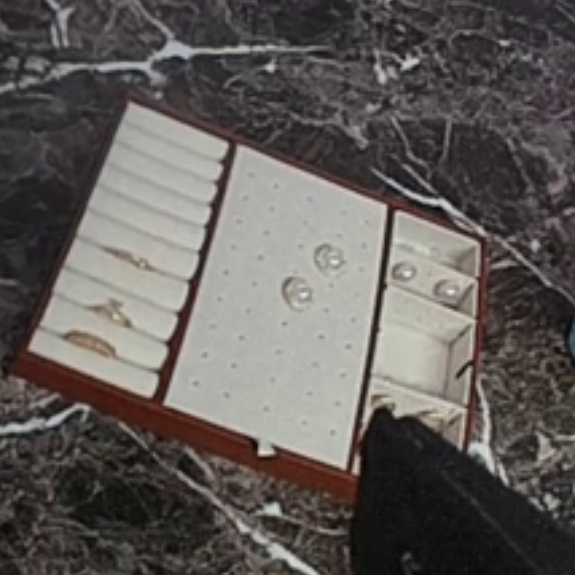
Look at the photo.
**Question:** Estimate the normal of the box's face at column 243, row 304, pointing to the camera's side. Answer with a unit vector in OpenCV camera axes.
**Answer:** x=0.41, y=-0.45, z=-0.79

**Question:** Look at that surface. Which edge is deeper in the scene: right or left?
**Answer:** the right edge

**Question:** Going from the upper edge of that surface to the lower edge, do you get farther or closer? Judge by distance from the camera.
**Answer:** closer

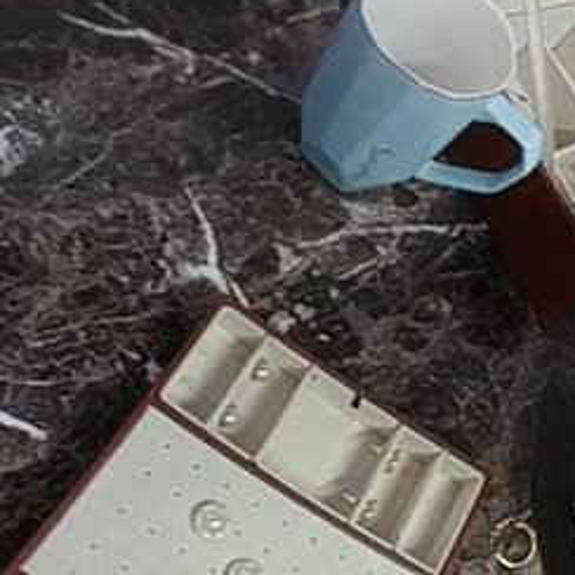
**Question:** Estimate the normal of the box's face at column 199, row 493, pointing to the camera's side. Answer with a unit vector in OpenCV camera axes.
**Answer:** x=0.35, y=-0.41, z=-0.84

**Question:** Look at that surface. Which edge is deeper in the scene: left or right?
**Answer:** the right edge

